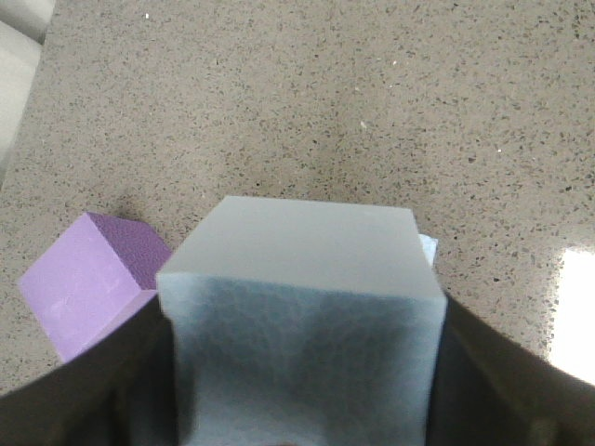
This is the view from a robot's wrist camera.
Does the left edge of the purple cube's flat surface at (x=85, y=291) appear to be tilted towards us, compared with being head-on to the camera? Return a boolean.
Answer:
False
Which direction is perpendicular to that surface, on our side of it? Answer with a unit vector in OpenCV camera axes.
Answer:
x=-0.28, y=-0.14, z=-0.95
